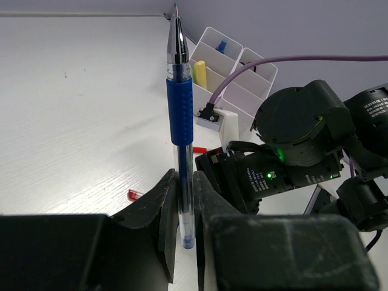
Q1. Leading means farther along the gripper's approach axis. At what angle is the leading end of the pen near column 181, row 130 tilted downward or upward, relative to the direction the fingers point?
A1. Up by 75 degrees

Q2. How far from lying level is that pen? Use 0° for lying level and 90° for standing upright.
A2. 62 degrees

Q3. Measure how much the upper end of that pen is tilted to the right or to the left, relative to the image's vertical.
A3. Left by 3 degrees

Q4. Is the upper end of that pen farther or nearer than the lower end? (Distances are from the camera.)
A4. Nearer

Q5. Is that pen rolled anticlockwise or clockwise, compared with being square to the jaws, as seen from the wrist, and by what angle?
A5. 0 degrees

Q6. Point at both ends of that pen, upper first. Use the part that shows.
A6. column 174, row 3 and column 188, row 248

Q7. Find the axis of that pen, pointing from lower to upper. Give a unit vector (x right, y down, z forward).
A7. (-0.02, -0.82, -0.58)

